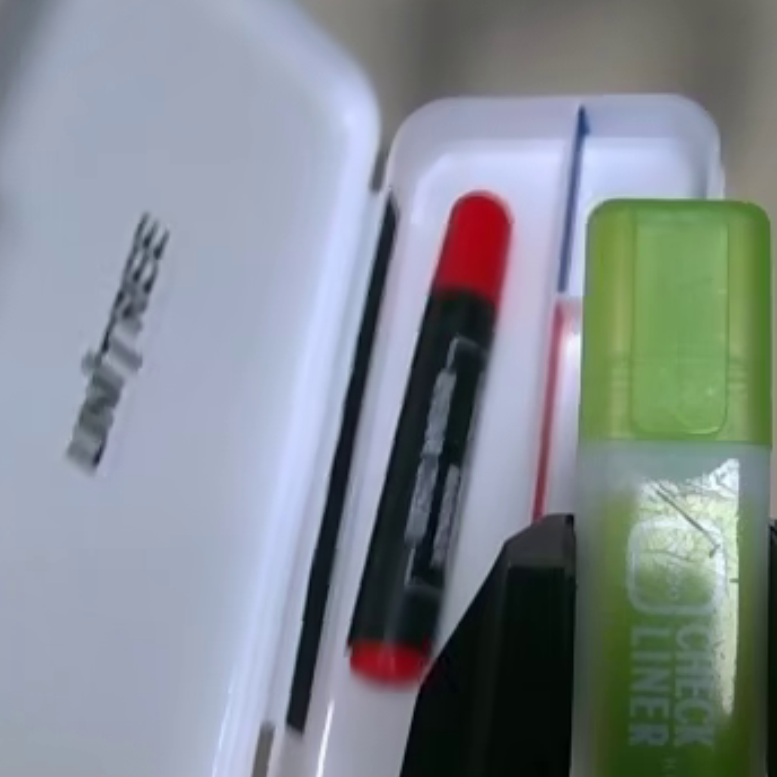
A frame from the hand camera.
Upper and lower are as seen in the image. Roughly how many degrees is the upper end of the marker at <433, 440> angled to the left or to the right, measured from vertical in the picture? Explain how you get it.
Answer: Ends: upper <484, 192>; lower <384, 682>
Result: to the right by 11°
